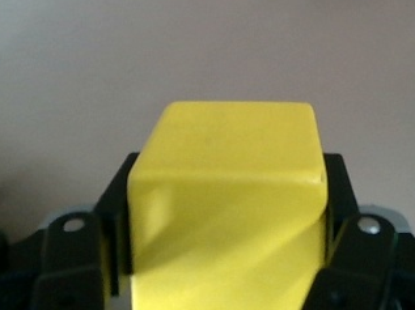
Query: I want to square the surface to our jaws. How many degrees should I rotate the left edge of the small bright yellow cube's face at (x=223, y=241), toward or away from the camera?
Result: 0 degrees.
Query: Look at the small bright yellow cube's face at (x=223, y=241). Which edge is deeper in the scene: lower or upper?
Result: The lower edge.
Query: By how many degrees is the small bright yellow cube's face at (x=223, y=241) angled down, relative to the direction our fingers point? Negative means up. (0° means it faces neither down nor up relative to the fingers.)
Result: 3
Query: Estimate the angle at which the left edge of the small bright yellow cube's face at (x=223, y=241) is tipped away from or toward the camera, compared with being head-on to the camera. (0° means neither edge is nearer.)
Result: 5 degrees away from the camera.
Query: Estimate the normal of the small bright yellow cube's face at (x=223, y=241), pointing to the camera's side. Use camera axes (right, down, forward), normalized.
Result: x=-0.10, y=0.45, z=-0.89
